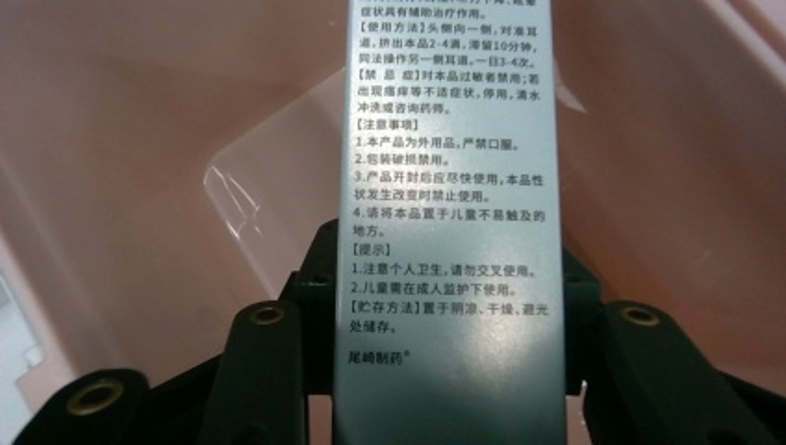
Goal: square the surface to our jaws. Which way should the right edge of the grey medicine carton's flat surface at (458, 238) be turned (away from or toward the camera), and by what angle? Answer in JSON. {"turn": "away", "degrees": 1}
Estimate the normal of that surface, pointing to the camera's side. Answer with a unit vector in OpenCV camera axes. (0.00, -0.15, -0.99)
